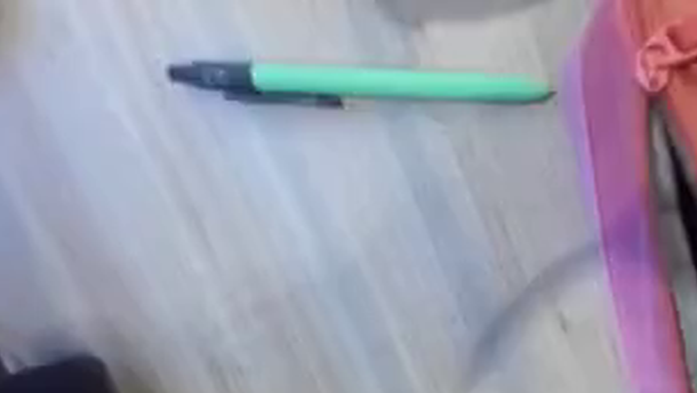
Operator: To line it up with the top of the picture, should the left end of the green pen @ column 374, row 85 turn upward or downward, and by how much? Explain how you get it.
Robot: Ends: left column 169, row 80; right column 551, row 89
Result: turn it down by 1°
